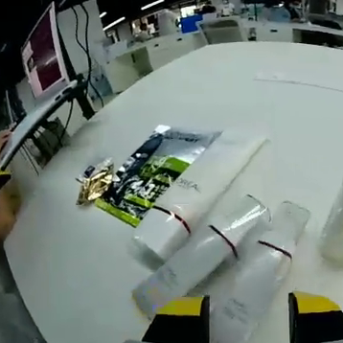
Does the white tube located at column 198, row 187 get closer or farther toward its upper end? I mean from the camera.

Farther

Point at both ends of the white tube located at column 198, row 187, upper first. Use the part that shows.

column 254, row 128 and column 147, row 250

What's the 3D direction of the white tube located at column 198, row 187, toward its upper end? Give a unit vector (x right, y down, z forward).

(0.63, -0.58, 0.52)

